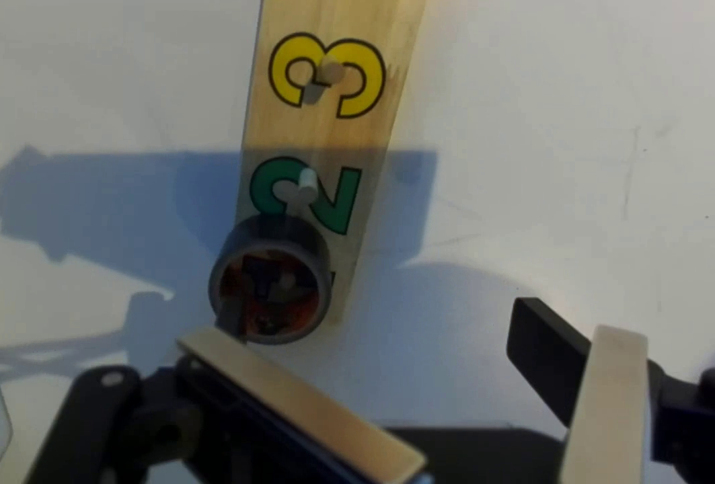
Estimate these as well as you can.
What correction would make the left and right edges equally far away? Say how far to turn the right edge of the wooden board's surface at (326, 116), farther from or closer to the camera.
0°
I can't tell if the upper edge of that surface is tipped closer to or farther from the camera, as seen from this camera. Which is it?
Closer
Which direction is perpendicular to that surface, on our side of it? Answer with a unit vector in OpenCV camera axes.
(0.06, 0.40, -0.92)
